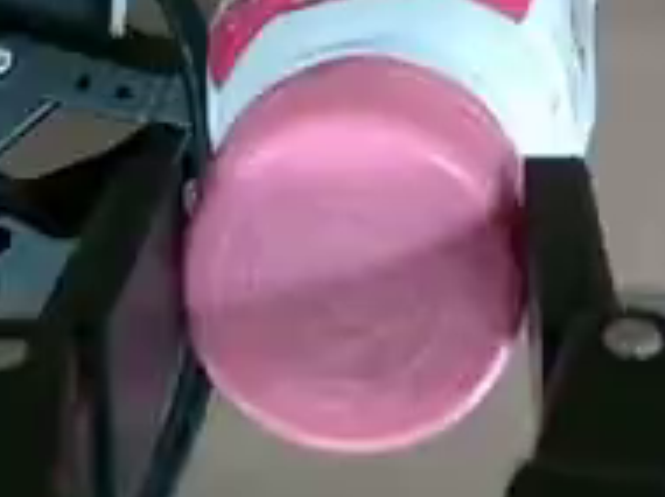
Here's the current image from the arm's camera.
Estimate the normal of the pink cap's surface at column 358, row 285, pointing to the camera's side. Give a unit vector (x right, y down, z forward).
x=-0.03, y=0.34, z=-0.94
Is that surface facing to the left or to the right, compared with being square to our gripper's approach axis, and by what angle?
right by 2°
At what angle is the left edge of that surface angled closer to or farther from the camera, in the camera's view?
farther by 1°
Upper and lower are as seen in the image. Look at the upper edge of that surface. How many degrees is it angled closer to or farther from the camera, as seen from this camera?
closer by 21°
